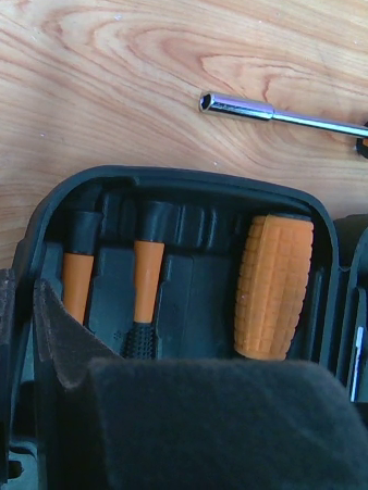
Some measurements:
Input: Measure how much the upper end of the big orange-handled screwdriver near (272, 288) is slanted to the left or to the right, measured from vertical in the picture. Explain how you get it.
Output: Ends: upper (288, 216); lower (256, 359)
Result: Right by 13 deg
